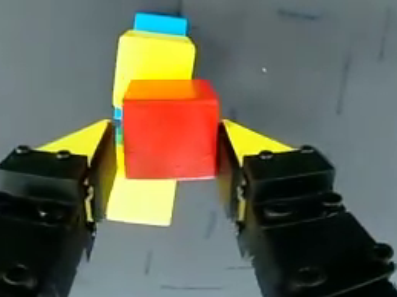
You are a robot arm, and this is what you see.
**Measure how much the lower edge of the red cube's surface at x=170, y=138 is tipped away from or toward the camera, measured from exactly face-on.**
23° away from the camera

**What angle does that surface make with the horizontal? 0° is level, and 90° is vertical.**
2°

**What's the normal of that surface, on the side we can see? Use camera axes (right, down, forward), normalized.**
x=0.10, y=0.41, z=-0.91

